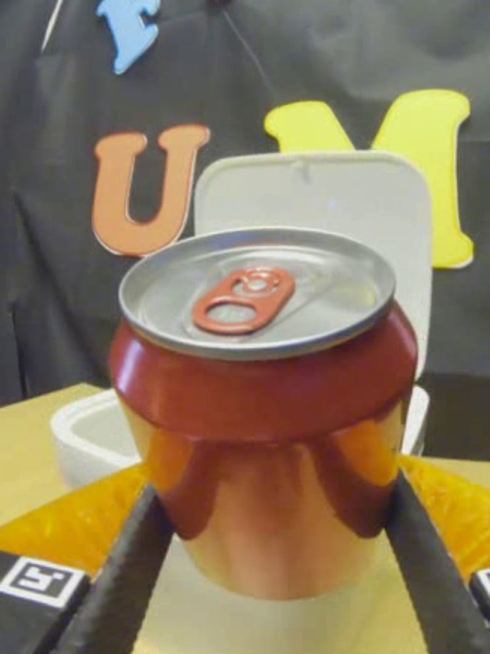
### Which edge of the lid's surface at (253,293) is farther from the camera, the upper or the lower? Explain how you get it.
Normal (right, down, forward): (-0.07, -0.79, -0.61)
Result: the upper edge

